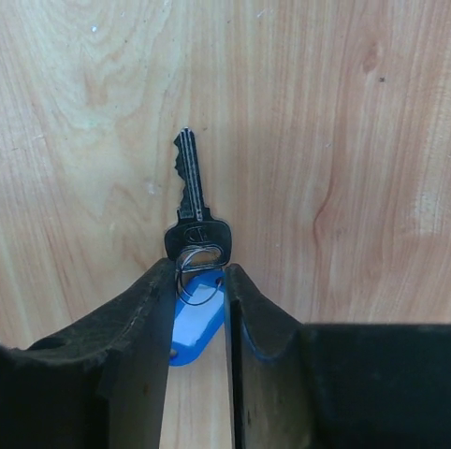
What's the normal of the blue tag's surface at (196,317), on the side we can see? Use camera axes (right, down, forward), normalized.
x=0.16, y=0.42, z=-0.89

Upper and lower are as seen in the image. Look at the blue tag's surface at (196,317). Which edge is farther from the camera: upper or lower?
lower

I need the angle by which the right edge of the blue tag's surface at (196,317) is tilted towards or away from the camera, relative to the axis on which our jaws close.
away by 8°

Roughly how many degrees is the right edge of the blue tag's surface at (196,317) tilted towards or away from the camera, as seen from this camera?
away by 7°

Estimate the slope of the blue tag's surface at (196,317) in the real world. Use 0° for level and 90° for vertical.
2°

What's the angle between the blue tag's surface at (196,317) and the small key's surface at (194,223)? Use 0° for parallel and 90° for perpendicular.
3°

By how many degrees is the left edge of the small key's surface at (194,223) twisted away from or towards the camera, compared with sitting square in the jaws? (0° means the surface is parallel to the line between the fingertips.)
towards by 6°

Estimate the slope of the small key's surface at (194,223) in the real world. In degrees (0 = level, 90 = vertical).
3°

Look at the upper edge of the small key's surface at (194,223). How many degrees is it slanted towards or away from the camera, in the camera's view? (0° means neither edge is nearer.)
towards by 23°

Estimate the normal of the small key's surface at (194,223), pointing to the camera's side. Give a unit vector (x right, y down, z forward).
x=0.11, y=0.40, z=-0.91

